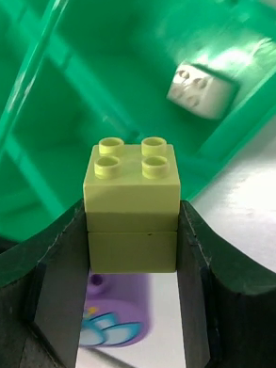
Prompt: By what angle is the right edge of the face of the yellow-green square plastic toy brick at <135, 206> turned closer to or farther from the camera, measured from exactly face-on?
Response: closer to the camera by 2 deg

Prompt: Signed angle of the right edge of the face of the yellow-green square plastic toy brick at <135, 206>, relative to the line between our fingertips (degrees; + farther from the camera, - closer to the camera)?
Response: 1

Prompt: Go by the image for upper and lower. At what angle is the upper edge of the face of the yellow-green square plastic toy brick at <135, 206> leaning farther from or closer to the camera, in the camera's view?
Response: closer to the camera by 34 deg

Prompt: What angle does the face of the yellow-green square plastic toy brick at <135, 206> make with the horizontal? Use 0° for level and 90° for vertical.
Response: 38 deg

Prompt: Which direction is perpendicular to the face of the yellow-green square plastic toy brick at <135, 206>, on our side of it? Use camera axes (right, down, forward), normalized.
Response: (-0.02, 0.51, -0.86)

